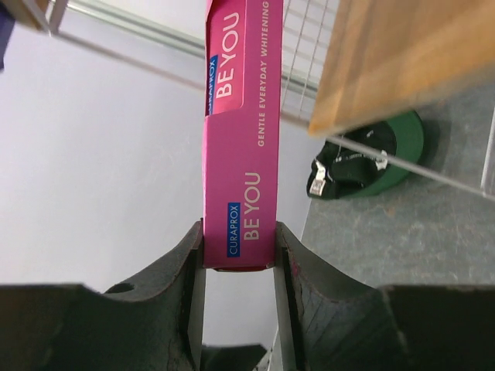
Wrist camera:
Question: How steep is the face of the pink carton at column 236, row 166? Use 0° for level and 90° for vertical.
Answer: 82 deg

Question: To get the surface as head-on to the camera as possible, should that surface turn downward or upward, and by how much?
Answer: turn it down by 4 deg

